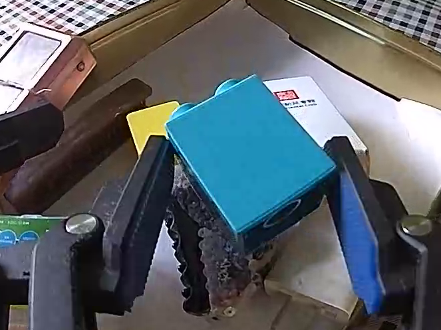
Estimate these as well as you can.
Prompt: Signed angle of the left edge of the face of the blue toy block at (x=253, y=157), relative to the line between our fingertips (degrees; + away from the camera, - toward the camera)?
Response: 1

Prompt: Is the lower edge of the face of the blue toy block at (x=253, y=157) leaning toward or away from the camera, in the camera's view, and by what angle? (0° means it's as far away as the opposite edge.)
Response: Toward by 25 deg.

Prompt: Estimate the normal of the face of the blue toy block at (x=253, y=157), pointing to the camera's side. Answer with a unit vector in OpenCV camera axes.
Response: x=-0.07, y=-0.41, z=-0.91

